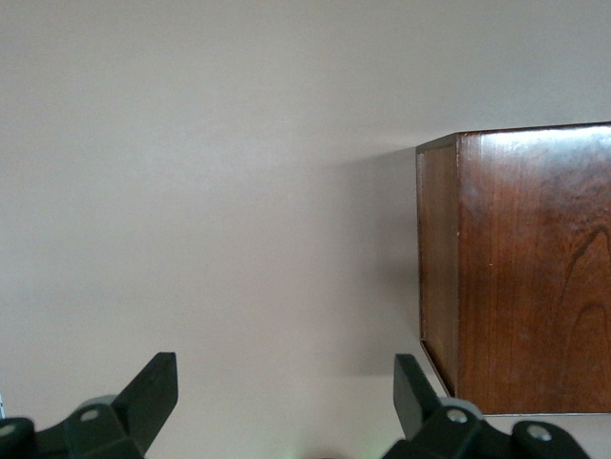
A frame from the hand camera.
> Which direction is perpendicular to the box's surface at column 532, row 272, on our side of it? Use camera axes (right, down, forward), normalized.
(-0.08, 0.13, -0.99)
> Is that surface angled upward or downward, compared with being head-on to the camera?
downward
